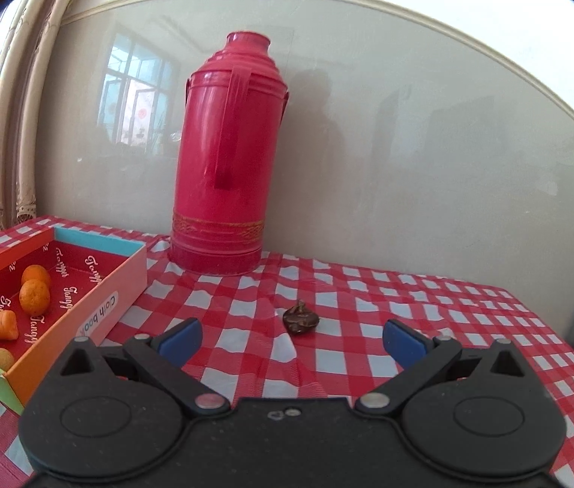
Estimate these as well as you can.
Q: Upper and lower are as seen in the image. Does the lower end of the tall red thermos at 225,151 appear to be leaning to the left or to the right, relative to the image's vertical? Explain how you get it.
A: Ends: lower 212,274; upper 249,31
Result: Left
